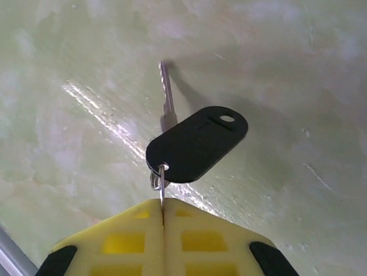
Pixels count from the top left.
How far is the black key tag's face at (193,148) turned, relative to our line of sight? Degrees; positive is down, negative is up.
-42
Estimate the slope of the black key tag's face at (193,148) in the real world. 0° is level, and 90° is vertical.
59 degrees
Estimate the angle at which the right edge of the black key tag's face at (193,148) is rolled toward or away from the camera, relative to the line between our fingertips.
away by 8 degrees
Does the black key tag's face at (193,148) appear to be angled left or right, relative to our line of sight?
right
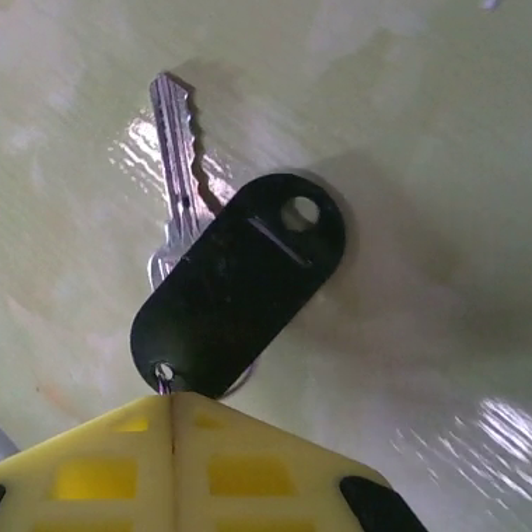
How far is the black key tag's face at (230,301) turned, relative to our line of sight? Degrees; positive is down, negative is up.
19
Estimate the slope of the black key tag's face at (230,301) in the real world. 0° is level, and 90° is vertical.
11 degrees
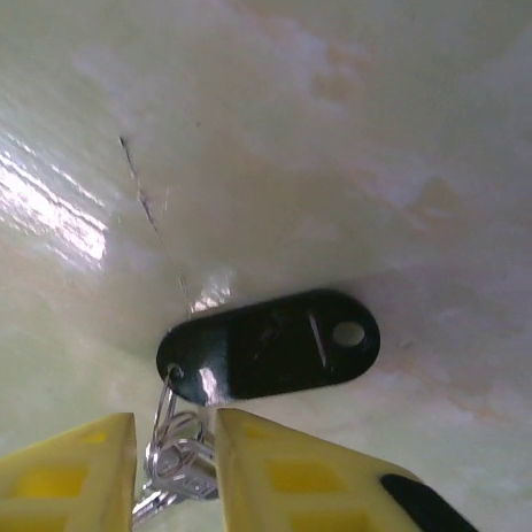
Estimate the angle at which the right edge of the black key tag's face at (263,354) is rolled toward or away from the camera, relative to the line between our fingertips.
toward by 11 degrees
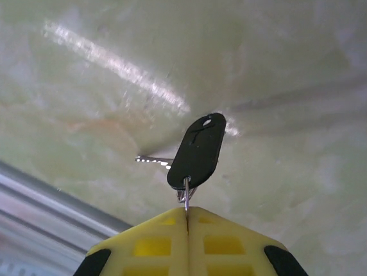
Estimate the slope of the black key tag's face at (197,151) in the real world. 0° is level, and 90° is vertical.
85 degrees
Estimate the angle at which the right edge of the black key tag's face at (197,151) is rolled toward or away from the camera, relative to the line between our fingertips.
toward by 23 degrees
